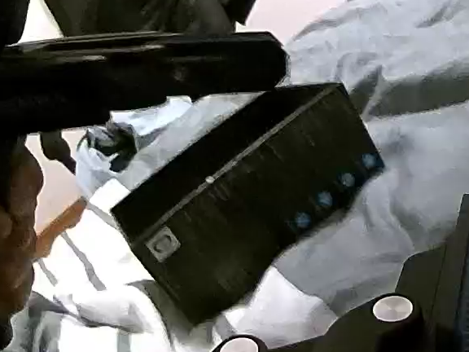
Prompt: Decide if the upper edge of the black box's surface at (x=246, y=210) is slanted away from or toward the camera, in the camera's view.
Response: Toward.

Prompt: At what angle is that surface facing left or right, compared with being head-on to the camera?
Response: 22° right.

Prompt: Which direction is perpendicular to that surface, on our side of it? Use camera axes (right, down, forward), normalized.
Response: [0.35, 0.10, -0.93]

